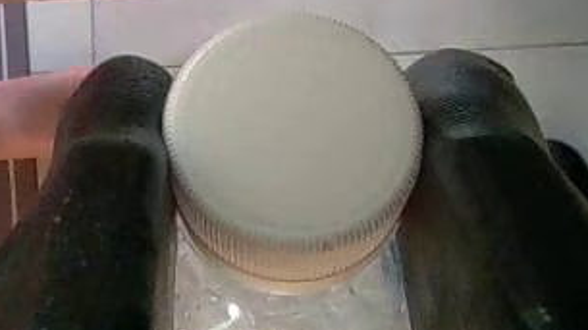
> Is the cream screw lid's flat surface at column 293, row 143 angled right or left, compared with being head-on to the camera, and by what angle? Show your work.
Normal (right, down, forward): [0.03, -0.39, -0.92]
Result: 2° right
